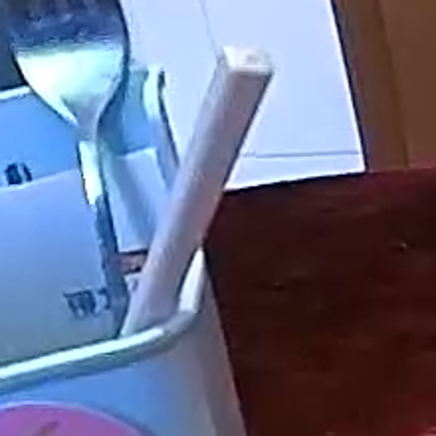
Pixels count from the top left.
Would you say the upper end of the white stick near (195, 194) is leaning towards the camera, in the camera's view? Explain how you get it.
Ends: upper (253, 48); lower (138, 340)
Axis, lower to upper (right, down, forward): (0.28, -0.66, -0.69)
Result: Yes
